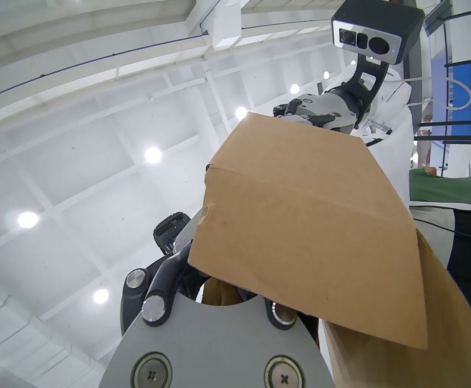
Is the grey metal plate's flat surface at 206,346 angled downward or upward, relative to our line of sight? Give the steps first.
Normal (right, down, forward): x=0.04, y=-0.79, z=-0.62
Result: Up
